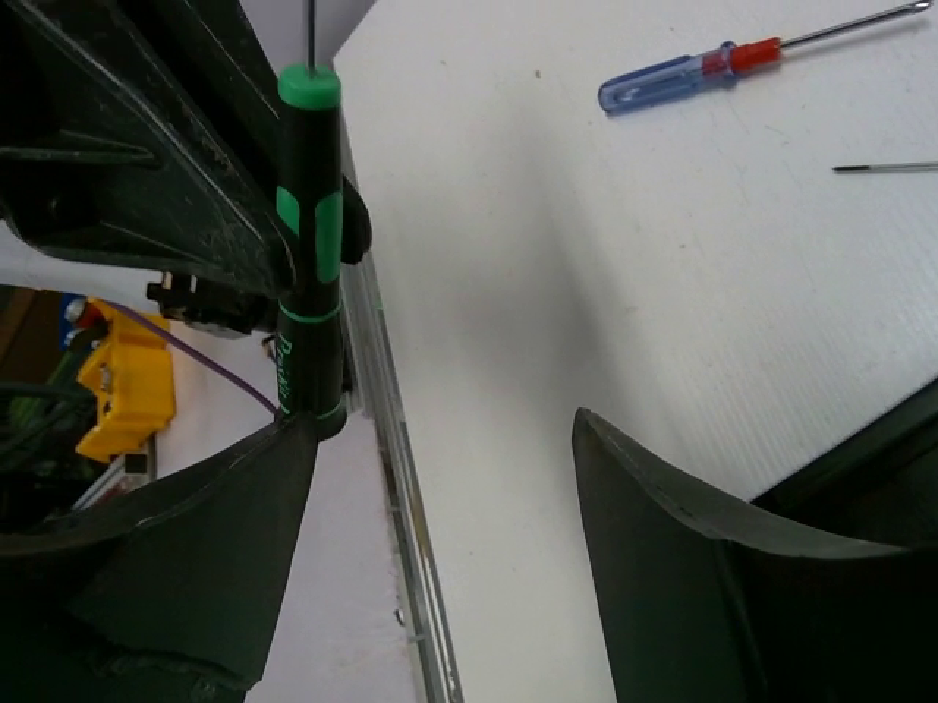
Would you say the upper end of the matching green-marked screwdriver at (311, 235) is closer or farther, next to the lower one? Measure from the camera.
closer

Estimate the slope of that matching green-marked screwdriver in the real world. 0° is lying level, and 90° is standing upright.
28 deg

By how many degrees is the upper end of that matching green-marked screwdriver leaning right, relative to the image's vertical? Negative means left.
0

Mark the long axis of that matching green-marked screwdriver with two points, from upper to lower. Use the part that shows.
(313, 1) and (311, 439)

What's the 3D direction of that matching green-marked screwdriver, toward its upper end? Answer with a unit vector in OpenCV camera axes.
(0.19, -0.72, -0.66)

